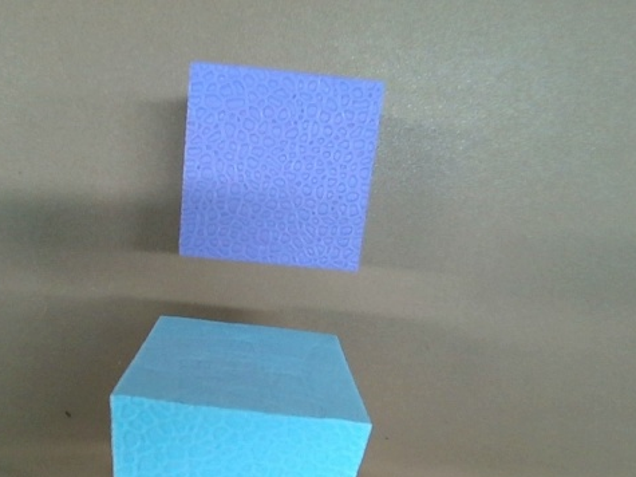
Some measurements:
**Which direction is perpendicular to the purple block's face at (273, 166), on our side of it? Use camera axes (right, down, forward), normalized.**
[0.12, 0.14, -0.98]

